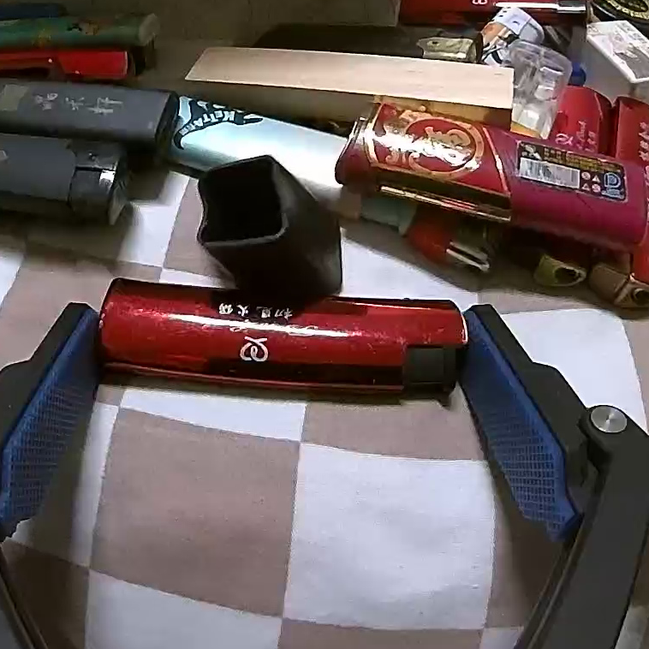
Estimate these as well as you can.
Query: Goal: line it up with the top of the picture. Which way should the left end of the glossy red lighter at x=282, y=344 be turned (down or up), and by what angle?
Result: turn it 5 degrees down
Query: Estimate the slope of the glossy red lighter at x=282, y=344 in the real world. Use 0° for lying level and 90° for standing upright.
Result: 2 degrees
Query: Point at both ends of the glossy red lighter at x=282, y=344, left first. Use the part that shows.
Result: x=99, y=322 and x=465, y=352
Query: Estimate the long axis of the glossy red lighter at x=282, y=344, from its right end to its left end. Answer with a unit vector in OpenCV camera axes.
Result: (-1.00, -0.07, -0.02)
